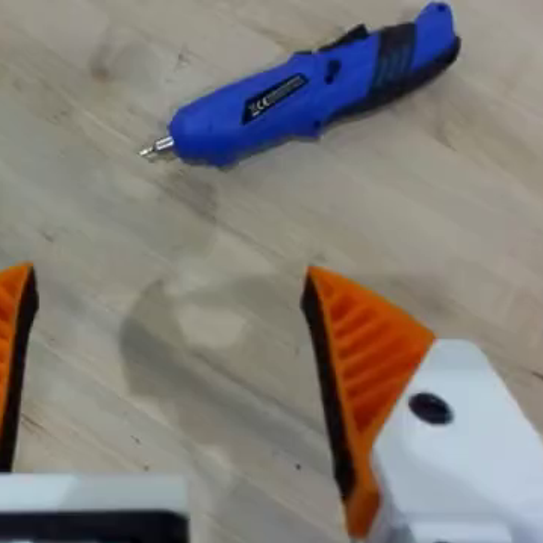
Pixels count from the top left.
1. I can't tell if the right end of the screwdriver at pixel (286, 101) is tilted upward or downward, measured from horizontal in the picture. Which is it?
up
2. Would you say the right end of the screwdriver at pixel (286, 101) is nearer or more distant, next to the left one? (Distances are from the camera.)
more distant
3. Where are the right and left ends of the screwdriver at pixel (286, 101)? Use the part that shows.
(458, 34) and (141, 158)
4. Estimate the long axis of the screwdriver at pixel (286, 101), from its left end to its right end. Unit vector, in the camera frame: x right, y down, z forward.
x=0.93, y=-0.36, z=0.13
